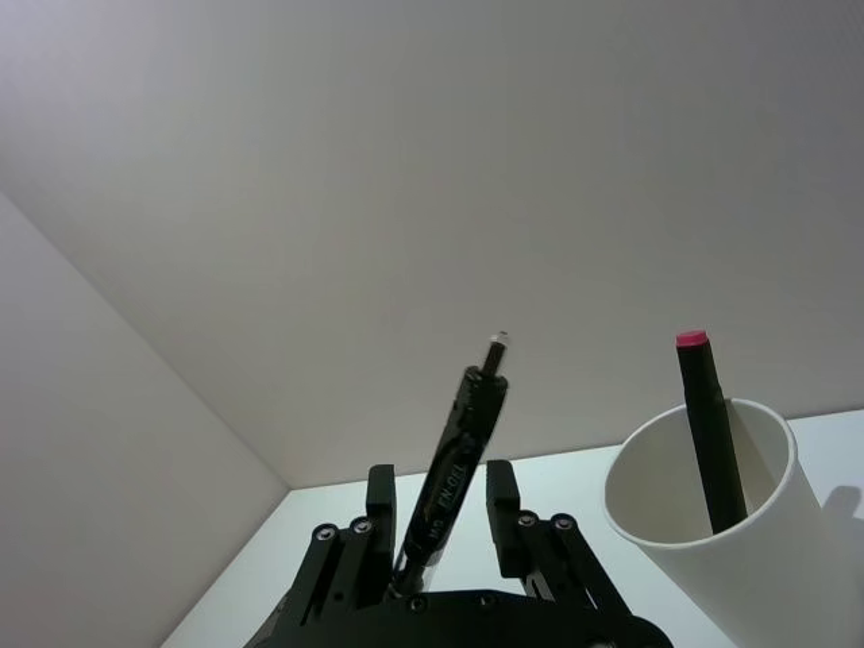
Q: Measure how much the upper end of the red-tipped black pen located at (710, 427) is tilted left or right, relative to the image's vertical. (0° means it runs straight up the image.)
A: 12° left
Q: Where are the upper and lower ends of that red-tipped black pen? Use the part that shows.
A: (688, 331) and (732, 532)
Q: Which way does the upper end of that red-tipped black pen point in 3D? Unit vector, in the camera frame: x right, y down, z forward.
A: [-0.23, -0.97, -0.01]
